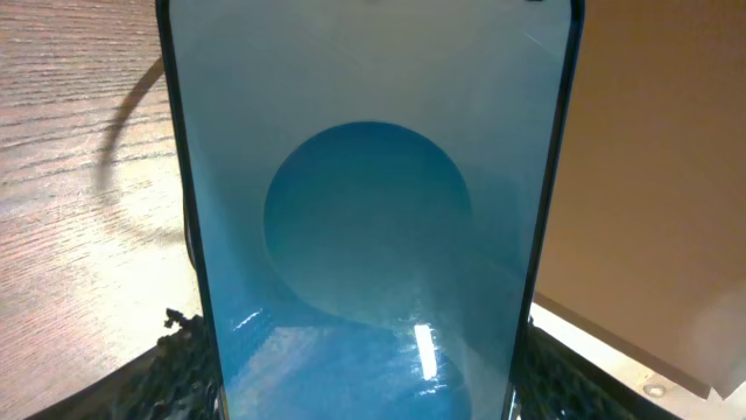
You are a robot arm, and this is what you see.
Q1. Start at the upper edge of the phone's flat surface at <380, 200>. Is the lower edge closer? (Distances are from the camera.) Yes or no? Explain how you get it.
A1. Normal (right, down, forward): [0.05, 0.33, -0.94]
Result: no

